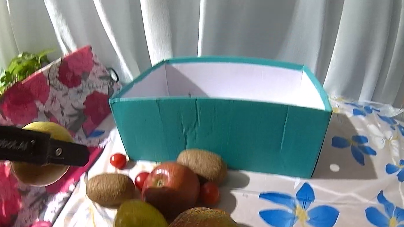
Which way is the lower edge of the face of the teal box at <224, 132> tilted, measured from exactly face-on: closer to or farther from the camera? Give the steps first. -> Normal (right, down, forward): [-0.23, 0.48, -0.85]
Result: Farther from the camera
